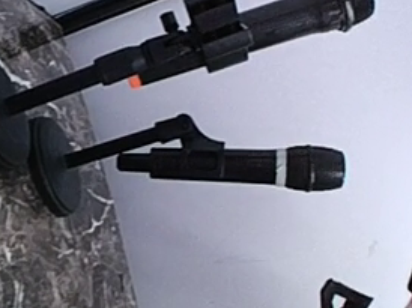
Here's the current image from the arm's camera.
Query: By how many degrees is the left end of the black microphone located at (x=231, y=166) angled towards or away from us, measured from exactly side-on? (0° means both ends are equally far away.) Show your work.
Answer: Ends: left (x=117, y=162); right (x=345, y=172)
Axis, right to left (right, down, forward): x=-1.00, y=-0.03, z=0.08
Result: away by 2°
